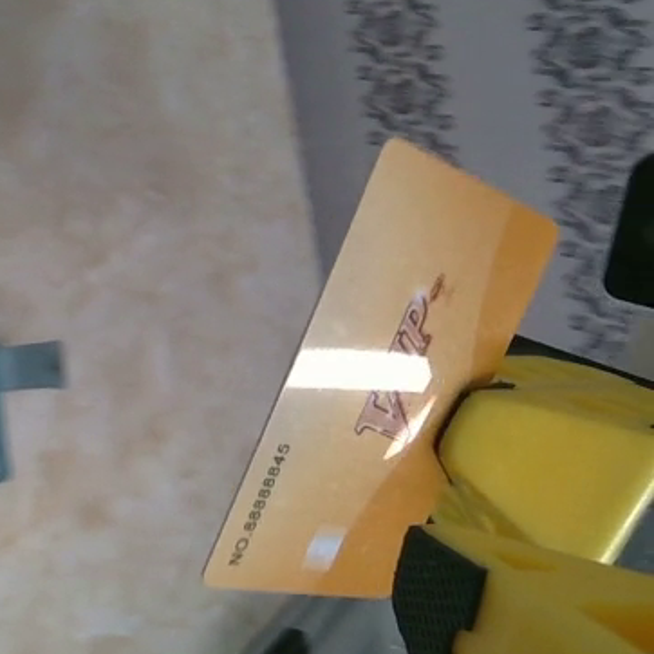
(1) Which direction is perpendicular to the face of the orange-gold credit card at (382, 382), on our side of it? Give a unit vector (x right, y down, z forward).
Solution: [0.66, 0.30, -0.69]
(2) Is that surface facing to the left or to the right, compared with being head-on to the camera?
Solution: right
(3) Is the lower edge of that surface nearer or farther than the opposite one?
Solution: farther
